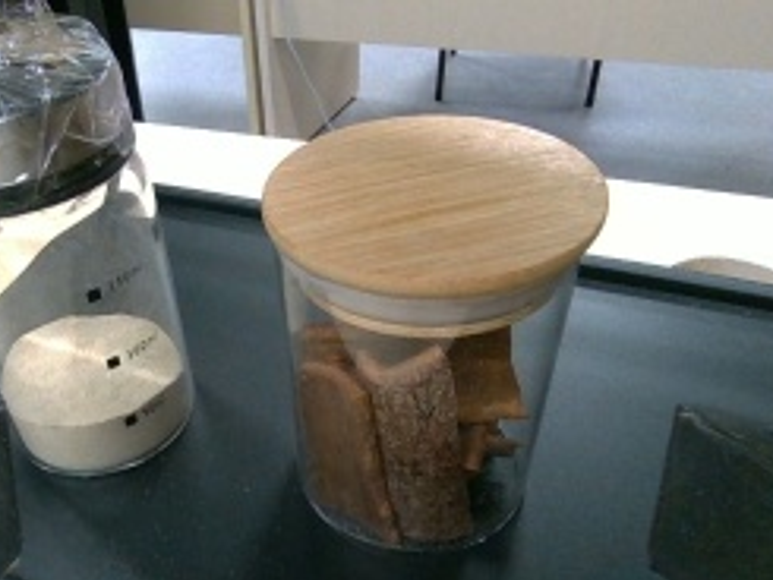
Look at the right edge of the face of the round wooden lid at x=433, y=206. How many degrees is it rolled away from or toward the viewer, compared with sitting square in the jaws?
toward the viewer by 6°

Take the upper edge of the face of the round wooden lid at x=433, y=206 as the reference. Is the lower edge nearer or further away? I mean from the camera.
nearer

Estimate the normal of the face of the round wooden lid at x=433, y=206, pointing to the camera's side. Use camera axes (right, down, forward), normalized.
[0.02, -0.80, -0.59]

